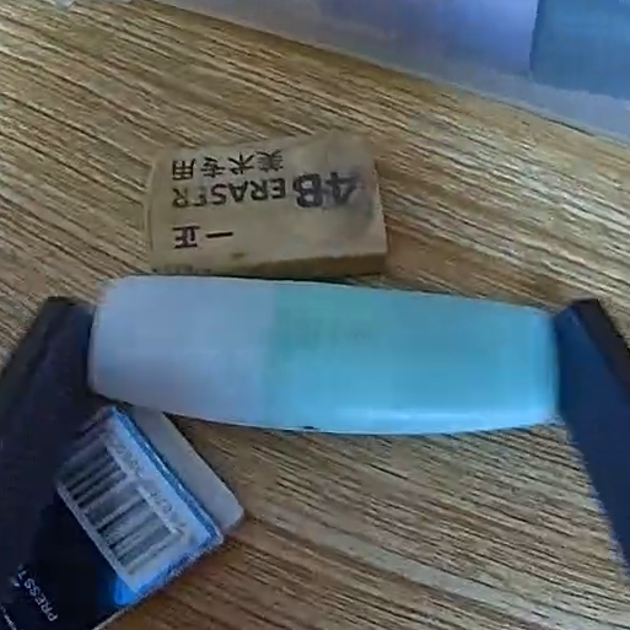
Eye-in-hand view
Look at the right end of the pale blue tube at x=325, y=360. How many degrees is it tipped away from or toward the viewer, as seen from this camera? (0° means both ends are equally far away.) 0 degrees
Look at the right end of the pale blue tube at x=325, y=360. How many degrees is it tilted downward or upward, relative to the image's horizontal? 4 degrees down
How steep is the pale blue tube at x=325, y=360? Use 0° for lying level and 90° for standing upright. 1 degree
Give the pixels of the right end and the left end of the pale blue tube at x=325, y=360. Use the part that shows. x=559, y=370 and x=91, y=334
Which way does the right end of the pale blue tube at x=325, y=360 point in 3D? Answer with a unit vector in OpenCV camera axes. x=1.00, y=0.08, z=-0.02
